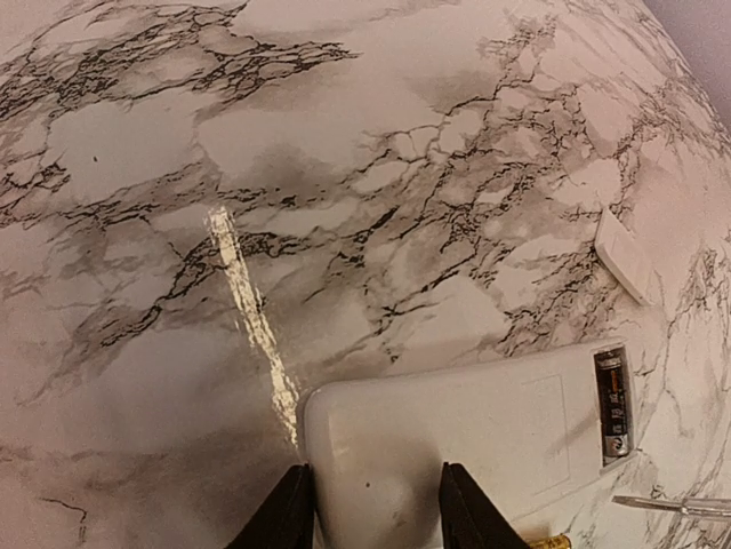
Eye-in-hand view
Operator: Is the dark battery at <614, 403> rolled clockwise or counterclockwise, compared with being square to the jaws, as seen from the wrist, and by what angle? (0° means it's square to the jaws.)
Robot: CCW by 6°
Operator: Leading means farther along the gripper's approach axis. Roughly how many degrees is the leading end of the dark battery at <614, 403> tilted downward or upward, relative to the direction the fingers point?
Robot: up by 54°
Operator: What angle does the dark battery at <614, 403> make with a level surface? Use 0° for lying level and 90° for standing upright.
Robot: 1°
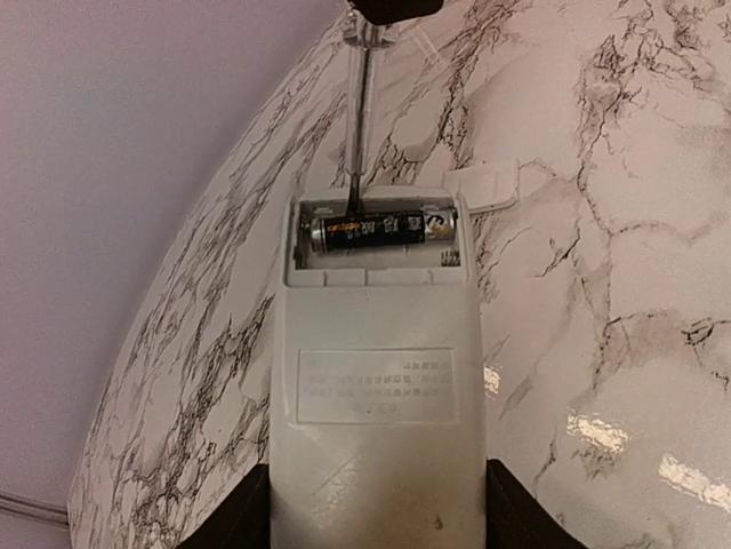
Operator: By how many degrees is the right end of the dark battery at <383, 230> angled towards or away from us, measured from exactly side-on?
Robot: away by 3°
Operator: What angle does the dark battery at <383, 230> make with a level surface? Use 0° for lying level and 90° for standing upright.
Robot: 34°
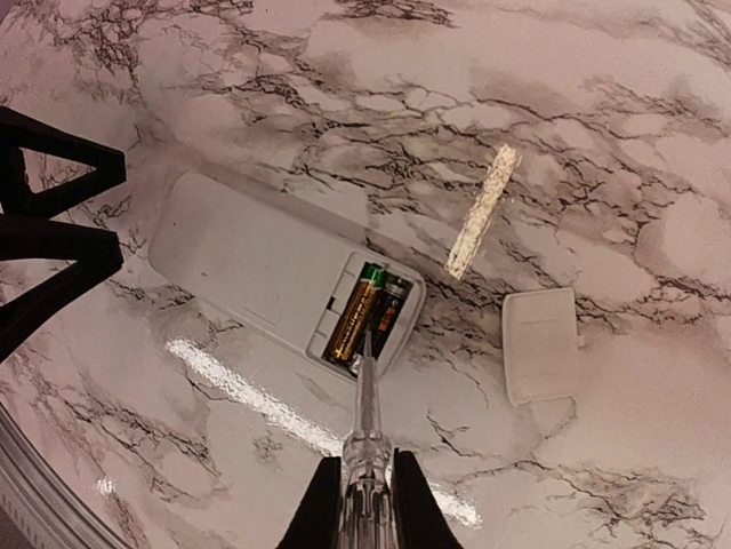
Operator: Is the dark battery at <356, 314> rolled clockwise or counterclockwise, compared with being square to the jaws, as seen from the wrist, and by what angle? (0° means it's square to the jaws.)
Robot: CW by 26°
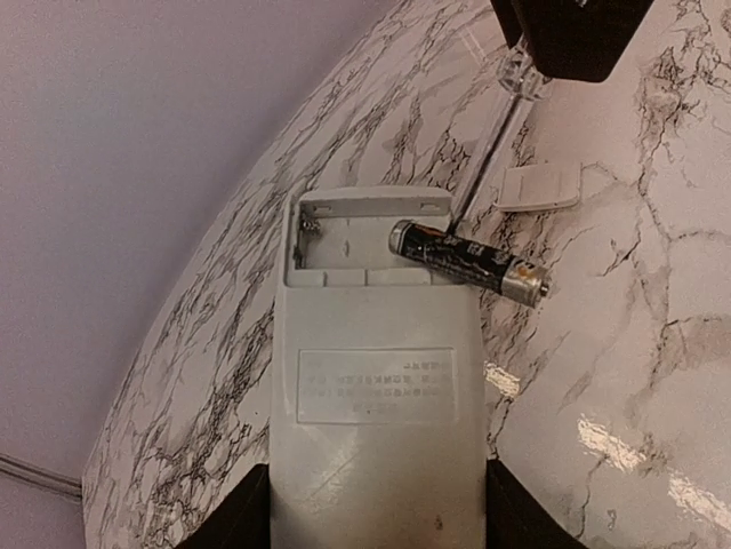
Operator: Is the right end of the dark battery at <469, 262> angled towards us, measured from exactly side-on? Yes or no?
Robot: yes
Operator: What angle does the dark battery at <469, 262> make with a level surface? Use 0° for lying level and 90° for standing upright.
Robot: 15°
